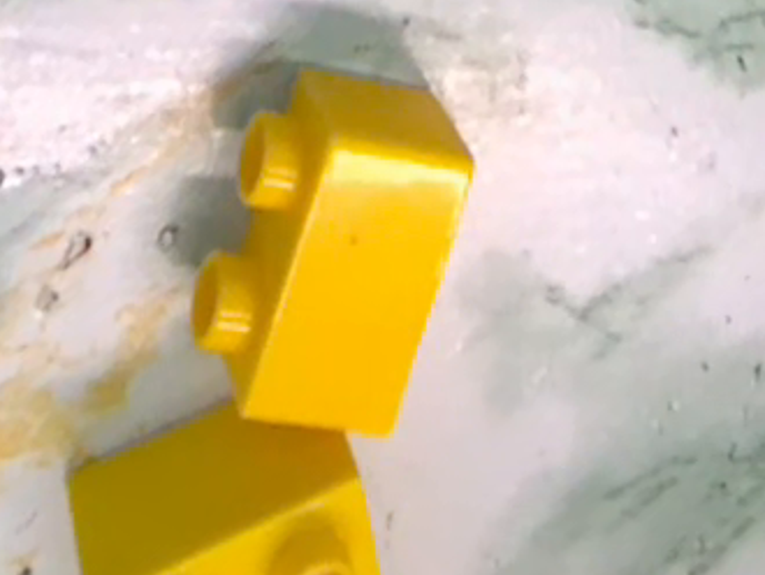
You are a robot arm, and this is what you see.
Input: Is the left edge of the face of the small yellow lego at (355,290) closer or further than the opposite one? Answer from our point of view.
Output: closer
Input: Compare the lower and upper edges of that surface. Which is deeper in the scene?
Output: the lower edge
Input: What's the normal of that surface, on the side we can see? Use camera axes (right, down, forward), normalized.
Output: [0.29, 0.54, -0.79]
